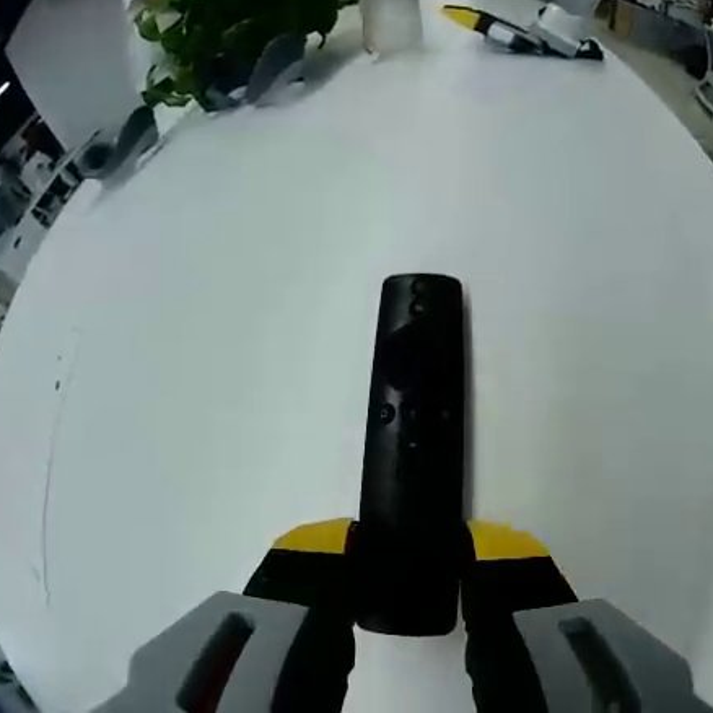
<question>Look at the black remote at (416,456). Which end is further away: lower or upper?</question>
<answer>upper</answer>
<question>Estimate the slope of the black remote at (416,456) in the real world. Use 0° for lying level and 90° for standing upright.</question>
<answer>3°</answer>
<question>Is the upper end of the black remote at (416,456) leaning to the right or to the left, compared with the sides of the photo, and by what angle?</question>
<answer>right by 3°</answer>
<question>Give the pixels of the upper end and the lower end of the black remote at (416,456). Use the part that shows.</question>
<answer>(424,275) and (407,635)</answer>
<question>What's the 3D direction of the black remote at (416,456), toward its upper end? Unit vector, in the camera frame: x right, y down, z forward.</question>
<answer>x=0.12, y=-0.91, z=0.41</answer>
